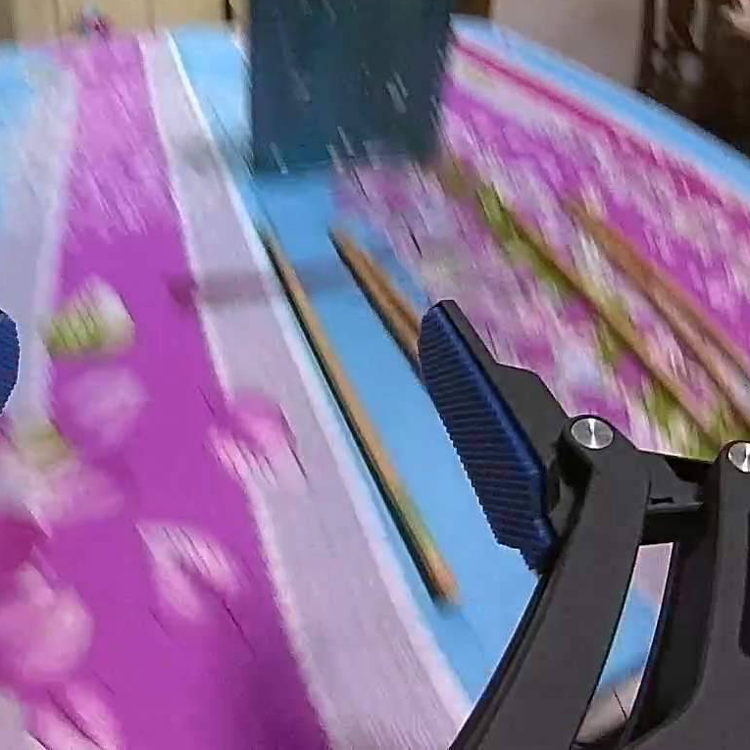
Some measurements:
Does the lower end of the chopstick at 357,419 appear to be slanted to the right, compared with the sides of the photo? Yes
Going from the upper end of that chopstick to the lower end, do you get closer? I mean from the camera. Yes
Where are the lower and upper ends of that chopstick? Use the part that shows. 447,602 and 264,232
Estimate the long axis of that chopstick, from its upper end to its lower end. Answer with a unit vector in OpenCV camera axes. (0.39, 0.68, -0.62)
